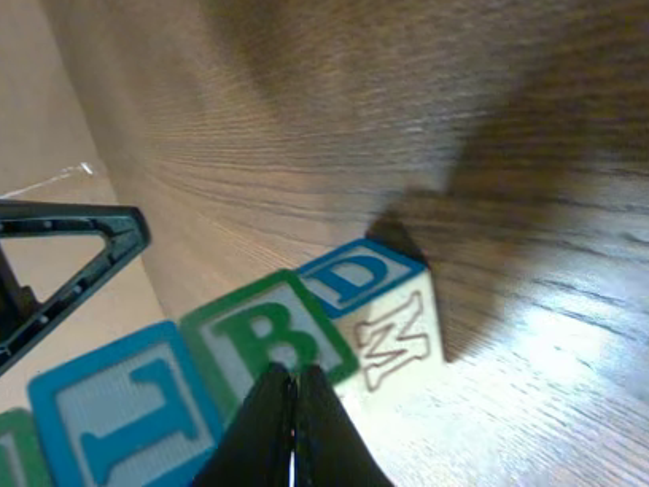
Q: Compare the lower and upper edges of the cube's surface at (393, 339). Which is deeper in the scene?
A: The lower edge.
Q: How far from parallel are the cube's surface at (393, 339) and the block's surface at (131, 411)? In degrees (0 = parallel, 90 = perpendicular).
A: 53 degrees.
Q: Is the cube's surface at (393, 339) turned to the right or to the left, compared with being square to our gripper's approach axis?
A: To the right.
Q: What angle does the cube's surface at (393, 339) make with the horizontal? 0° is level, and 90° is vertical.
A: 89 degrees.
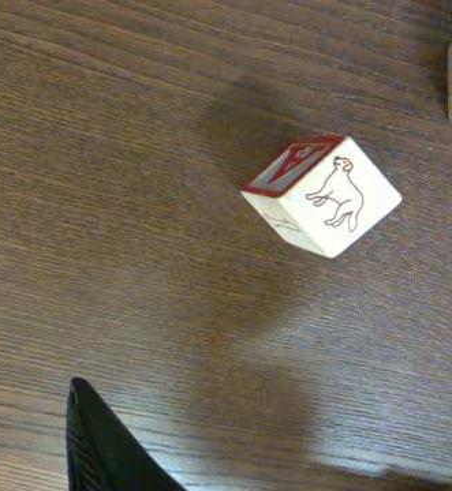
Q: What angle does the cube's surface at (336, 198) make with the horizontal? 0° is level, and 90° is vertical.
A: 2 degrees.
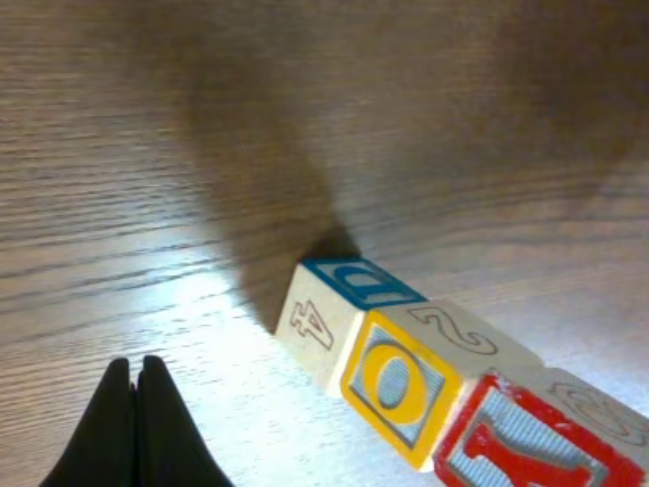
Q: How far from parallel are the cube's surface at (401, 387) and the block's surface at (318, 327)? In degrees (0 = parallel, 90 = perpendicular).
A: 4 degrees.
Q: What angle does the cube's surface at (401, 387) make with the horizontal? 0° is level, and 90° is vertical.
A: 90 degrees.
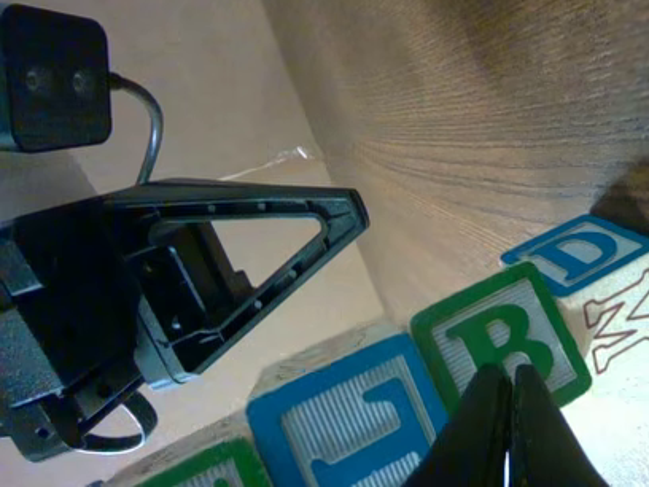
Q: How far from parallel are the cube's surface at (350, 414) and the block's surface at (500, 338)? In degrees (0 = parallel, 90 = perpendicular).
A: 4 degrees.
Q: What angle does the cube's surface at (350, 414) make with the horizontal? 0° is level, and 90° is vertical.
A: 87 degrees.
